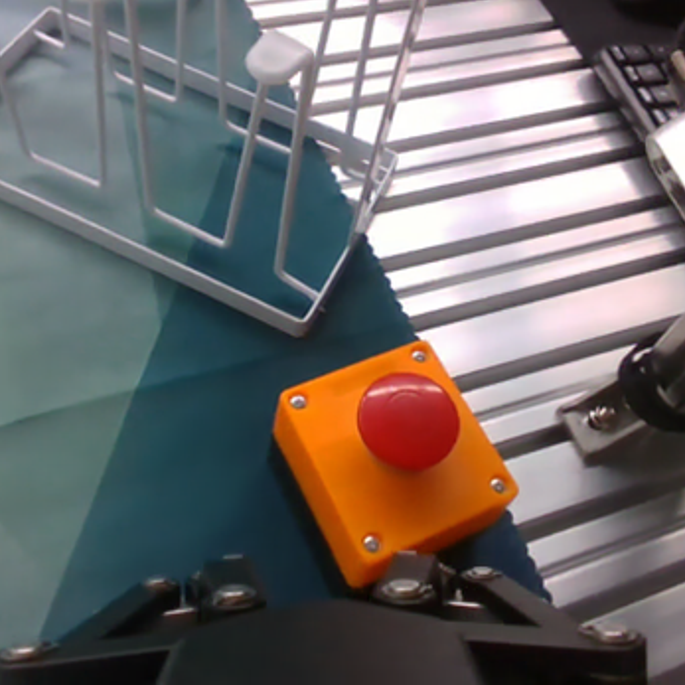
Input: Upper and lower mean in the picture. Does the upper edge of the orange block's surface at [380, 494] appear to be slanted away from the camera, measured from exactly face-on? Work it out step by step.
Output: Normal (right, down, forward): x=0.14, y=-0.51, z=-0.85
Result: Yes
